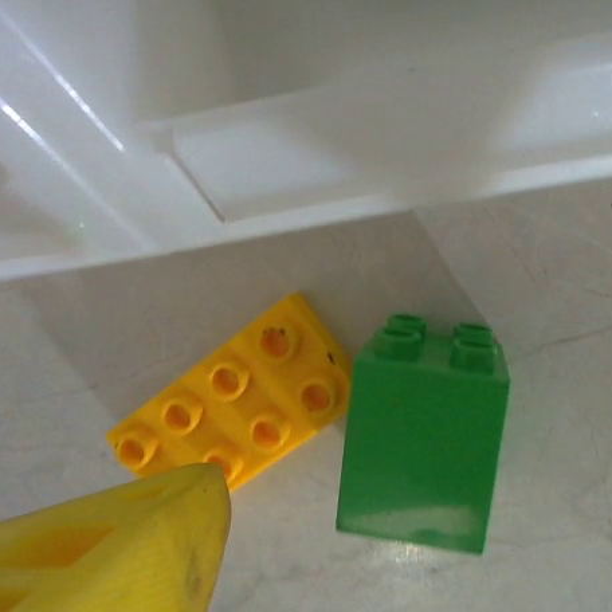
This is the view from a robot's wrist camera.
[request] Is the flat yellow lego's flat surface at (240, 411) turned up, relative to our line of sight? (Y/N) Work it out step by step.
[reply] Normal (right, down, forward): (-0.33, 0.11, -0.94)
Result: N
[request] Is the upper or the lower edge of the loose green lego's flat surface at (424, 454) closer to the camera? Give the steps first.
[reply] Normal (right, down, forward): (-0.30, 0.17, -0.94)
Result: the upper edge
